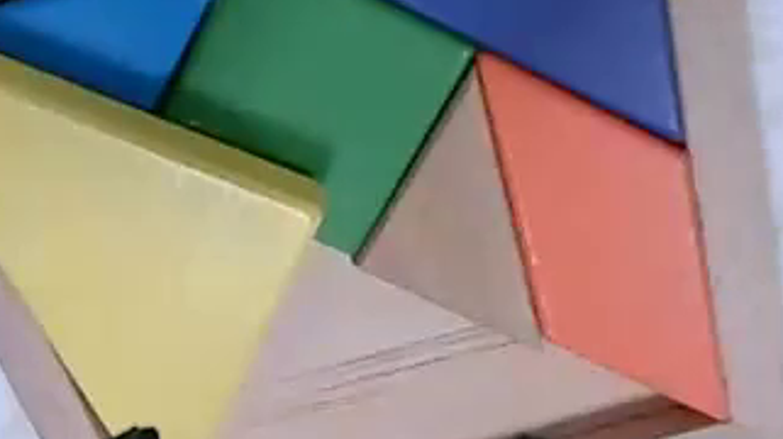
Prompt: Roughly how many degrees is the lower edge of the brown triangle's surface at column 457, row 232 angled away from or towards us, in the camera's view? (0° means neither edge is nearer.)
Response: 22° away from us

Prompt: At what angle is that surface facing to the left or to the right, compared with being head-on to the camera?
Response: 6° to the right

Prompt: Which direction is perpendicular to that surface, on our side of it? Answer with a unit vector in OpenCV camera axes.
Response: (0.05, 0.36, -0.93)

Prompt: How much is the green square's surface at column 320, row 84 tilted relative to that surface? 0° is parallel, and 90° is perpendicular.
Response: 1°

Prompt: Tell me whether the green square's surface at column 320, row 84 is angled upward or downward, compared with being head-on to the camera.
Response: downward

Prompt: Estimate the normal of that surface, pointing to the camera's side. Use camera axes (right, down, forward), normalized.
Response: (0.04, 0.38, -0.93)

